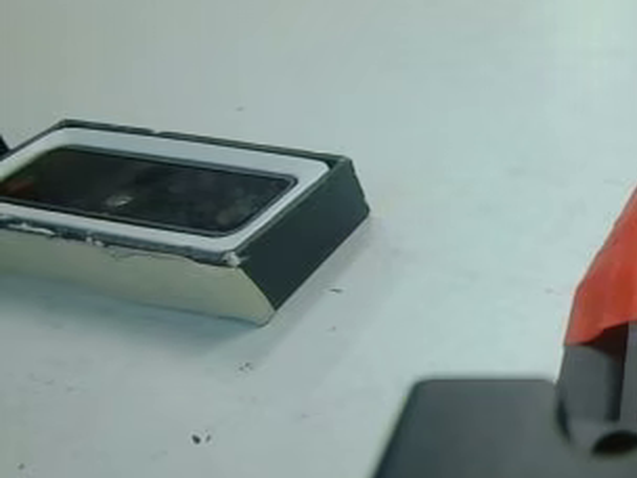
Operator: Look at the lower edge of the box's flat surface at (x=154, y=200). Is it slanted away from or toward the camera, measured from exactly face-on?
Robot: toward
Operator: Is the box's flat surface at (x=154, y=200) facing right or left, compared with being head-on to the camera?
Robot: left
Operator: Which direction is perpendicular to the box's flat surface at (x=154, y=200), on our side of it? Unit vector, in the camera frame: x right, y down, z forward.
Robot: x=-0.32, y=-0.77, z=-0.55
